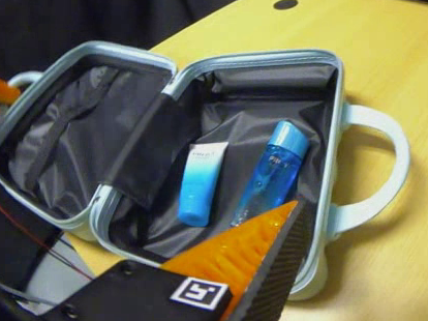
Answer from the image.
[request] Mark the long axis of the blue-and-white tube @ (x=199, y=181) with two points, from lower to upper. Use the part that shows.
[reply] (x=190, y=225) and (x=211, y=137)
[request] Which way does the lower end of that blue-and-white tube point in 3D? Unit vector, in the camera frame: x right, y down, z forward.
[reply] (-0.18, 0.73, -0.66)
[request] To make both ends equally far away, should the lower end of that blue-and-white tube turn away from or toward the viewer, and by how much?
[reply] turn it away from the viewer by 37 degrees
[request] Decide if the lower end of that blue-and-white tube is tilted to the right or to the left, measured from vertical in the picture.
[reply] left
